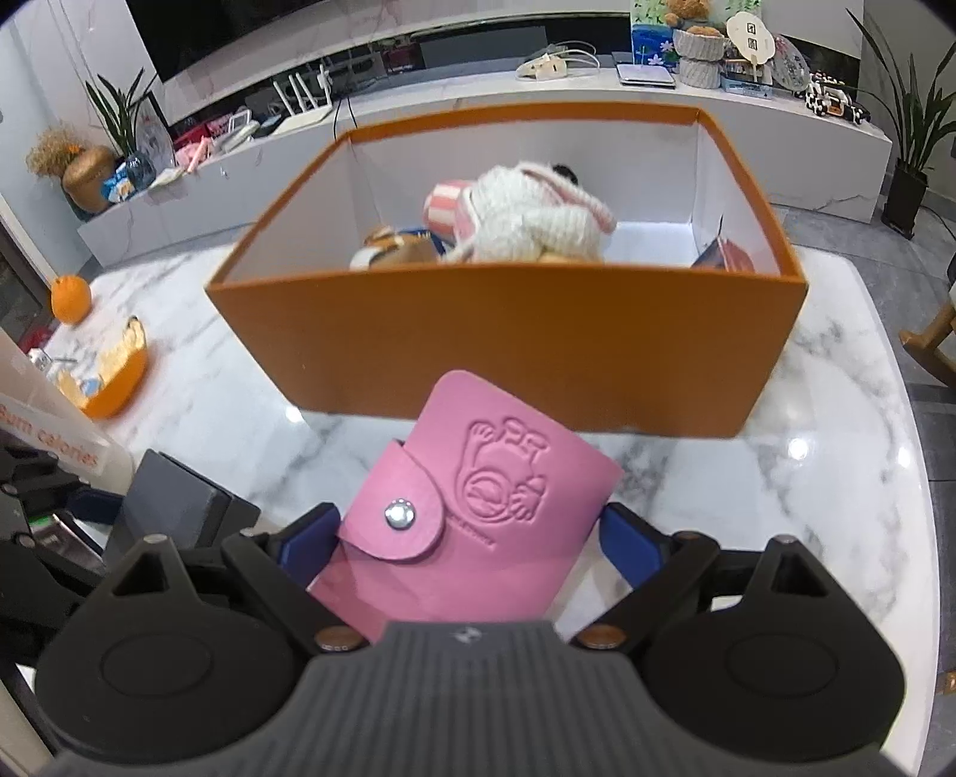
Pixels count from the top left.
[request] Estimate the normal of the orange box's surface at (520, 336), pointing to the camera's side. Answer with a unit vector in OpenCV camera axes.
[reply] (-0.19, 0.80, -0.57)
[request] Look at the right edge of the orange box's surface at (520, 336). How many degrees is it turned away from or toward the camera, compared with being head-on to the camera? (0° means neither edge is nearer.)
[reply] Toward by 11°
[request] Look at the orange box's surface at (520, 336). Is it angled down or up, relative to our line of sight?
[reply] Down
